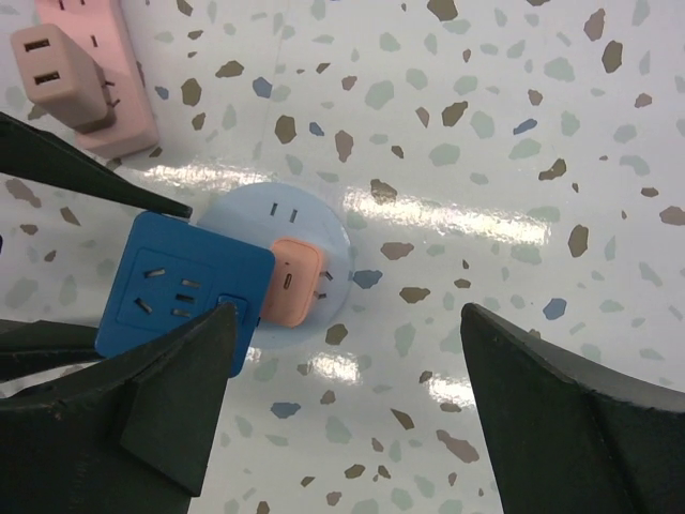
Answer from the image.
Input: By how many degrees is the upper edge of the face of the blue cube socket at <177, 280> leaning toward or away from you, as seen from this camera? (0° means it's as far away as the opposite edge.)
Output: 7° toward
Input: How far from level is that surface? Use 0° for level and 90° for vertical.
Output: 27°
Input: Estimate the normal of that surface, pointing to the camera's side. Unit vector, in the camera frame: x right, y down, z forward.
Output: (0.36, 0.08, -0.93)
